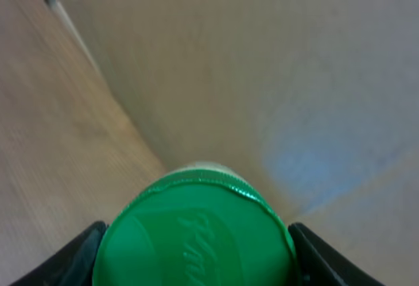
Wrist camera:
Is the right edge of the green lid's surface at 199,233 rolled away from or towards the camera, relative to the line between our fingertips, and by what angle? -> 1° towards
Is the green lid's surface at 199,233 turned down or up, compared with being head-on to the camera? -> down
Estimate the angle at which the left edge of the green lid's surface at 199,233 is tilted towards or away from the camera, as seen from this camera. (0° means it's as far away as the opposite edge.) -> 3° away
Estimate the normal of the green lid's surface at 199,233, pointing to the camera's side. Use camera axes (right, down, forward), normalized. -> (0.00, 0.17, -0.98)
